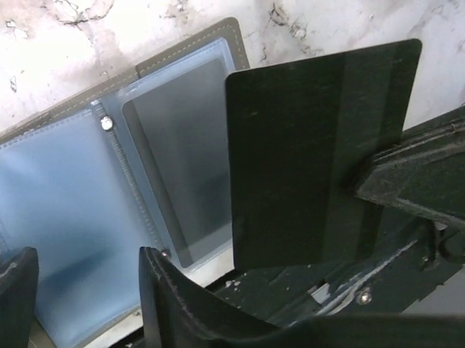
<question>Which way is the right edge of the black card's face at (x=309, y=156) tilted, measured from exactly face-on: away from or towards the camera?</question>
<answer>Away.</answer>
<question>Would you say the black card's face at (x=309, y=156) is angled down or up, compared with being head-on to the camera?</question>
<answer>Down.</answer>
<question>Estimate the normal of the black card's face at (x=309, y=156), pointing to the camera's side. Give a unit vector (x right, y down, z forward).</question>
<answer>x=0.15, y=0.48, z=-0.87</answer>
